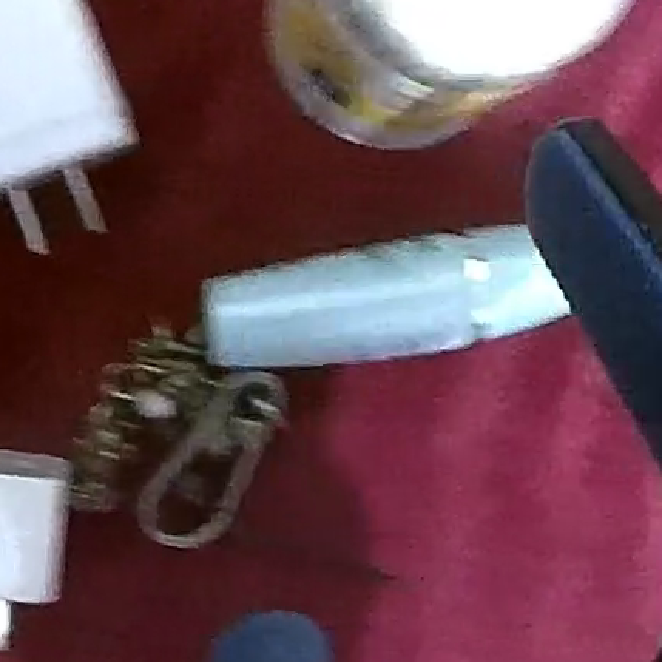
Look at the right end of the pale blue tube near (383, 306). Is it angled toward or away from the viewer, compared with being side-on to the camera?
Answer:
Away.
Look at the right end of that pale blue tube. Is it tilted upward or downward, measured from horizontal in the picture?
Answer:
Up.
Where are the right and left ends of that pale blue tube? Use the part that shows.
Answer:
(564, 266) and (200, 334)
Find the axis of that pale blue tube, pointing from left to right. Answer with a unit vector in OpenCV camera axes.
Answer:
x=0.98, y=-0.15, z=0.10
